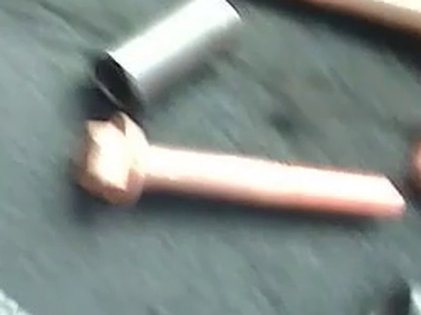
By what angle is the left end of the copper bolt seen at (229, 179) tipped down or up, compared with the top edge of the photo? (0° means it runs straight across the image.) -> 7 degrees up.
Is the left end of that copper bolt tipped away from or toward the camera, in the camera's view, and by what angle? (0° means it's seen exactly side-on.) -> 30 degrees toward the camera.
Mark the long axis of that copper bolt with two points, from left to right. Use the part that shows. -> (79, 160) and (404, 202)
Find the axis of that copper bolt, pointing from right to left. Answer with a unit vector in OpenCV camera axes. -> (-0.88, -0.11, -0.47)
